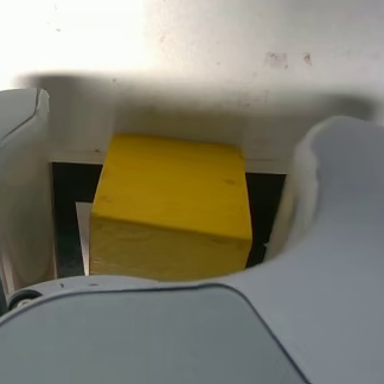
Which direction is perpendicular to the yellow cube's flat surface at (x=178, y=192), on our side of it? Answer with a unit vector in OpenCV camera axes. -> x=0.16, y=-0.78, z=-0.61
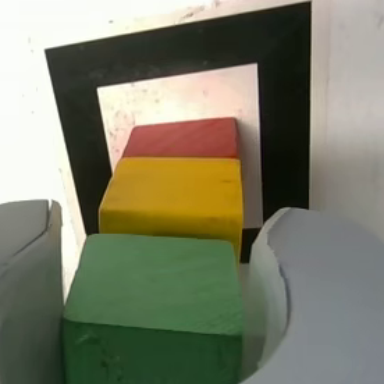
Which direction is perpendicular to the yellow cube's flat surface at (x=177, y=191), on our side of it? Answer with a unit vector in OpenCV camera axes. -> x=0.00, y=-0.88, z=-0.47
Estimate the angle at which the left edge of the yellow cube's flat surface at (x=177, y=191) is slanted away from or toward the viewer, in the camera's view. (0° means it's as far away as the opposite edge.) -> away from the viewer by 1°
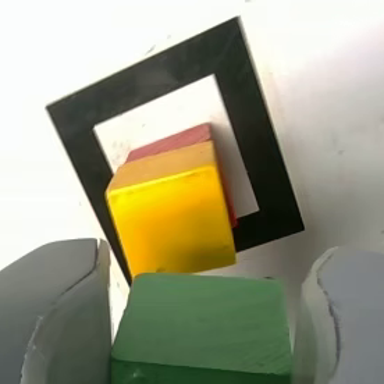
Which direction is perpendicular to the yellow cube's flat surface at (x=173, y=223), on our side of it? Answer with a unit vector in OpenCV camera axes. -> x=-0.02, y=0.30, z=-0.95
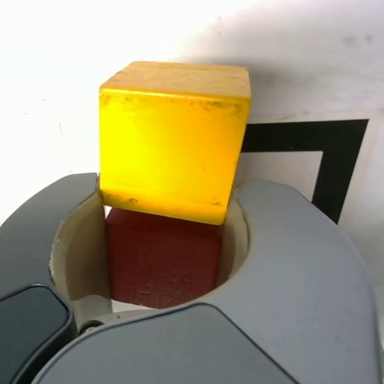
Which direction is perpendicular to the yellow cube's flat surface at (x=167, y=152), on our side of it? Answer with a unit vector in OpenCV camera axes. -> x=-0.10, y=0.39, z=-0.92
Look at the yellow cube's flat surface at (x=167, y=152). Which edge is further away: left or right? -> the left edge
